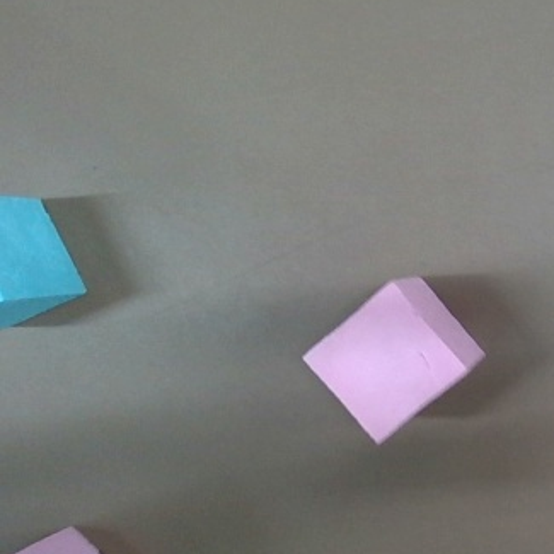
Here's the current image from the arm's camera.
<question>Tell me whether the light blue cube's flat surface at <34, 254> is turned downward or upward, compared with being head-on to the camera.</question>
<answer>up</answer>
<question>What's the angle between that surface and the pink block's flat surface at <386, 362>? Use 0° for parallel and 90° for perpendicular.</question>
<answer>88°</answer>
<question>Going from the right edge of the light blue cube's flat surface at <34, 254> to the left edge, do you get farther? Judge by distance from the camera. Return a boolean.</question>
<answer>false</answer>
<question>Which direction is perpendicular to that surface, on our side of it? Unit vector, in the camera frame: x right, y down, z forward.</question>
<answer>[0.80, -0.41, -0.44]</answer>
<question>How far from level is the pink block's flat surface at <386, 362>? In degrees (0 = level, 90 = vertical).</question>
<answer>1°</answer>
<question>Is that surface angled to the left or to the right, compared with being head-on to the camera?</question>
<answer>left</answer>
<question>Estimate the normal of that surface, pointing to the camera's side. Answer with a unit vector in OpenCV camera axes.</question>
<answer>[-0.43, 0.03, -0.90]</answer>
